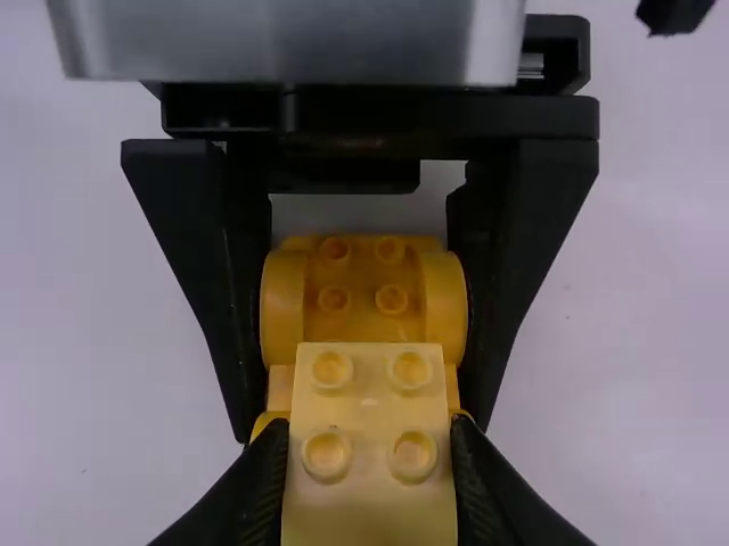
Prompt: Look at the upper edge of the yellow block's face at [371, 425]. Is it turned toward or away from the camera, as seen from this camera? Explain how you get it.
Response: Normal (right, down, forward): [0.04, -0.51, -0.86]
Result: away from the camera

